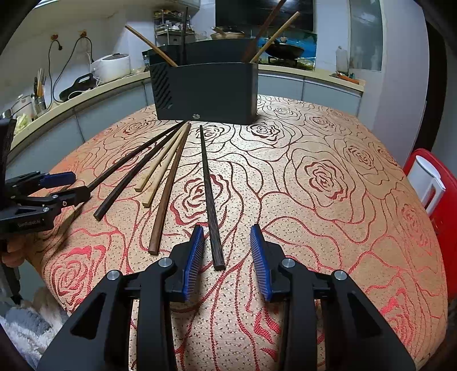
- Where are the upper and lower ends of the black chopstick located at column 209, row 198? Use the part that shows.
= column 201, row 125 and column 220, row 271
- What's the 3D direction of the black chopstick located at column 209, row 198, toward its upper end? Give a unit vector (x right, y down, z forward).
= (-0.17, -0.62, 0.77)
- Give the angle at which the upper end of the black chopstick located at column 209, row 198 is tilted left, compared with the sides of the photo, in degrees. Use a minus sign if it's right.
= 7
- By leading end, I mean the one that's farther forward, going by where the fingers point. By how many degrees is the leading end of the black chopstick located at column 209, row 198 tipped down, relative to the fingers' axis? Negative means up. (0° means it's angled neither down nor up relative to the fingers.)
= -24
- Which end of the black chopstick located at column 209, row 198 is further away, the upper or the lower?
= the upper end
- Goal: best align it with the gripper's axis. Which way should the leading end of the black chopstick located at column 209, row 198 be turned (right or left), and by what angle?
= turn it right by 10°
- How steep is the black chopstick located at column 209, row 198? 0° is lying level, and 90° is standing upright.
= 2°
